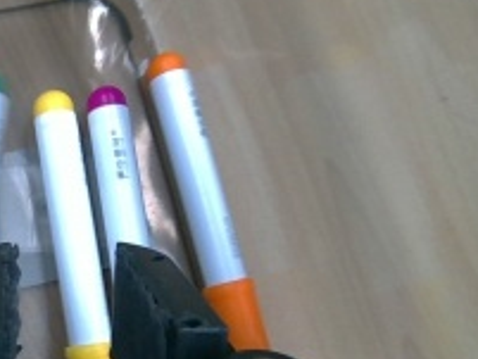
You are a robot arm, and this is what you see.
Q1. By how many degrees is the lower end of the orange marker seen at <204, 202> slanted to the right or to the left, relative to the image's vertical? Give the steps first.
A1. Ends: lower <247, 352>; upper <161, 54>
Result: 16° right

